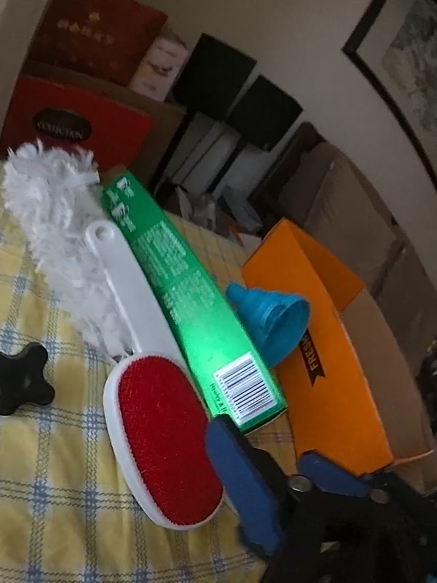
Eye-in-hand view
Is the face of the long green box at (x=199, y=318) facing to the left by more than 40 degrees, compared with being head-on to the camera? No.
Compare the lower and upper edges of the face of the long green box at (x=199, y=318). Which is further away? The upper edge.
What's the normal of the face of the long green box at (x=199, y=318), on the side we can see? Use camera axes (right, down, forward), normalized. x=-0.23, y=-0.38, z=-0.90
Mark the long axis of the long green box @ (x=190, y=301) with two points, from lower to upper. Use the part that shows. (x=253, y=430) and (x=115, y=180)
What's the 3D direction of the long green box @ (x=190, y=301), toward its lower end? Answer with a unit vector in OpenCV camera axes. x=0.48, y=0.76, z=-0.44
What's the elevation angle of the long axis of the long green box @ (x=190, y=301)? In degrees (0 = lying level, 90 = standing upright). 0 degrees.
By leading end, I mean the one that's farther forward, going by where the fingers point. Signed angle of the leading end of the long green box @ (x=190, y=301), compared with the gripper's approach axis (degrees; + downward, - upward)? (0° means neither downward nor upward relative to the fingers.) -43
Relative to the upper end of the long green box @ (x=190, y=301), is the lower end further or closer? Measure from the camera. Closer.
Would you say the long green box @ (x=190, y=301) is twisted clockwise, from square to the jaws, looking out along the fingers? No.
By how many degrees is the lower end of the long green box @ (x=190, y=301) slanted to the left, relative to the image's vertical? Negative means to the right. -29
